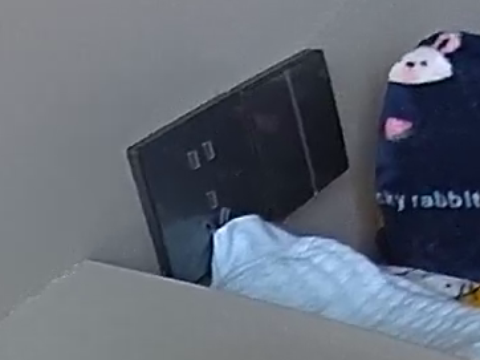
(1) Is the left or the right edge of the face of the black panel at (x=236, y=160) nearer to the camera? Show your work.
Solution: Normal (right, down, forward): x=0.76, y=0.07, z=-0.65
Result: left
